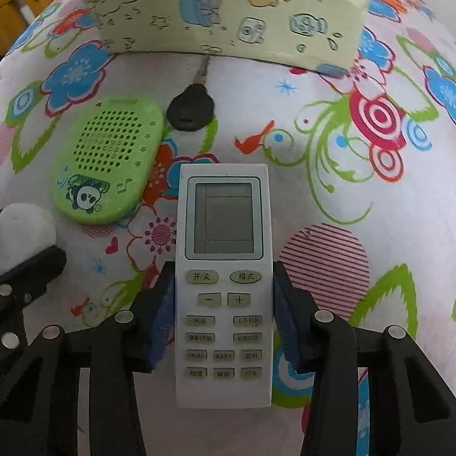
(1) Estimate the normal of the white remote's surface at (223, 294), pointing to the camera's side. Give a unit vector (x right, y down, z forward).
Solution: x=0.02, y=-0.21, z=-0.98
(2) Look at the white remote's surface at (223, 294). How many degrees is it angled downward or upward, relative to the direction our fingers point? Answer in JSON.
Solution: {"direction": "up", "degrees": 32}
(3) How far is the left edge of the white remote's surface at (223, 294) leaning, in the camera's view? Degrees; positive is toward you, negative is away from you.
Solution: 0
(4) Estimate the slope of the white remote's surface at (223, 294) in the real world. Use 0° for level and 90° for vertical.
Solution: 3°
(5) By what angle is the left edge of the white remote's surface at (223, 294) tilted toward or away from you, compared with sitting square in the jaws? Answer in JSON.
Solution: {"direction": "none", "degrees": 0}
